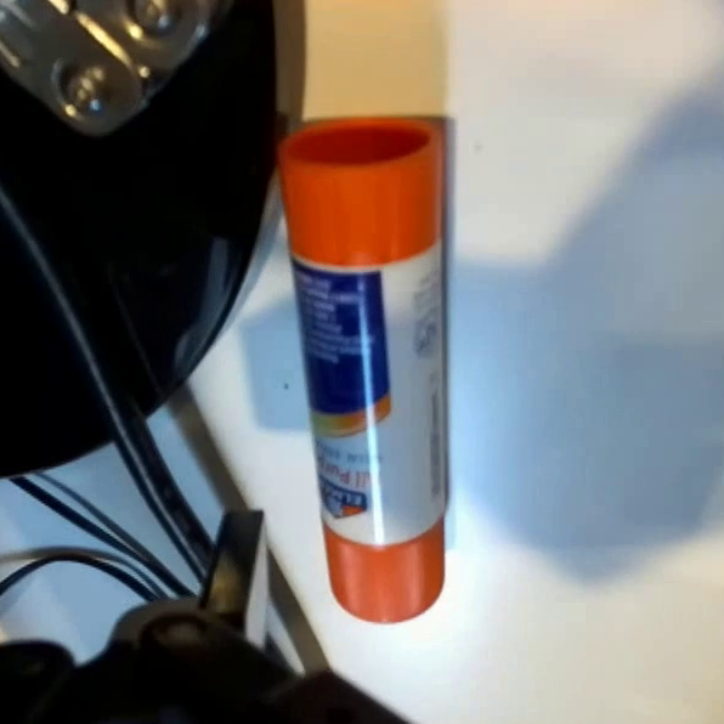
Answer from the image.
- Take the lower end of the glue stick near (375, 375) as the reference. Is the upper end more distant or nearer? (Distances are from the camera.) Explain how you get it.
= Ends: upper (353, 119); lower (395, 621)
Axis, lower to upper (right, down, forward): x=-0.08, y=-0.85, z=-0.53
Result: Nearer
